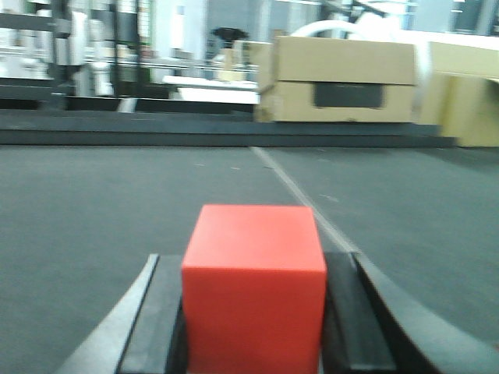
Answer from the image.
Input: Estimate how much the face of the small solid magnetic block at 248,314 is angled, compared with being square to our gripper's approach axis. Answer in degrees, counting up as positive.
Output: -2
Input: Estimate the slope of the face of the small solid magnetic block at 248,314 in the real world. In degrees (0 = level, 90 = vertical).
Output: 87 deg
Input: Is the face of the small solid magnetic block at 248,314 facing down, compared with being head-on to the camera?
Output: Yep
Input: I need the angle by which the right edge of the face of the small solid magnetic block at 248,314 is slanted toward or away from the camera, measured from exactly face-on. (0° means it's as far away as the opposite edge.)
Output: Away by 3 deg
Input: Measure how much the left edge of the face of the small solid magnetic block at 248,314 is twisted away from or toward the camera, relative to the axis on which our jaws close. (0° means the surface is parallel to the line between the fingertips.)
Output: Toward by 2 deg
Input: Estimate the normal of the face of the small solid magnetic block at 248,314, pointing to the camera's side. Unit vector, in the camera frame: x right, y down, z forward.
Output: [0.04, 0.42, -0.91]
